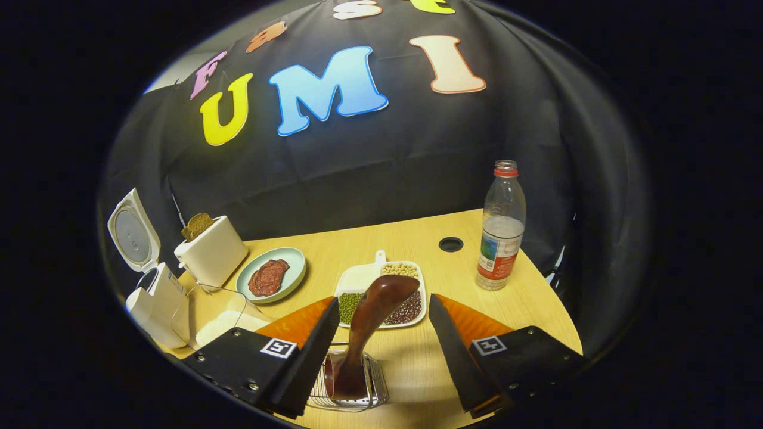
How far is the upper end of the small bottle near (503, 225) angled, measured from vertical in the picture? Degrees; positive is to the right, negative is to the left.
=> 9
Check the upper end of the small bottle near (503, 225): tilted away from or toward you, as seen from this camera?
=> Toward
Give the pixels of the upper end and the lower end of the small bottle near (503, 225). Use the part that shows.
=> (507, 160) and (487, 289)
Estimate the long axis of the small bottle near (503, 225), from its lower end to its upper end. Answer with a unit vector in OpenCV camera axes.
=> x=-0.13, y=-0.93, z=-0.34
